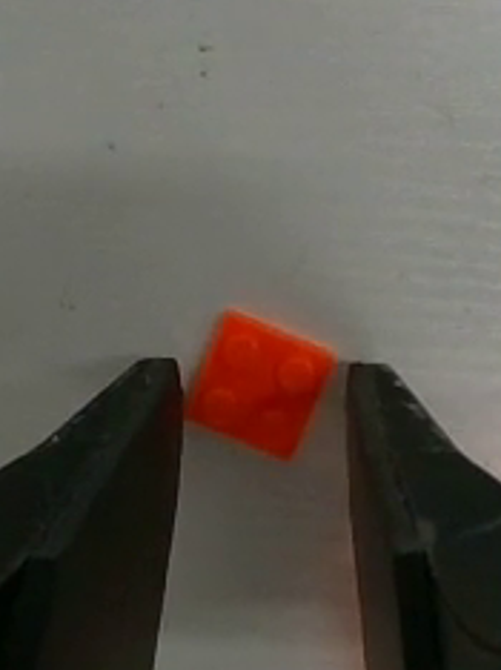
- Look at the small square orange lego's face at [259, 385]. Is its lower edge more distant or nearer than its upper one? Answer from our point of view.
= more distant
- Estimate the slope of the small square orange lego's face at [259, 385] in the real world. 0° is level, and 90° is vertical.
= 1 deg
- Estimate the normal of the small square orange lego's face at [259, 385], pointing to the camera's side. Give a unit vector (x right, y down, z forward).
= x=-0.07, y=0.24, z=-0.97
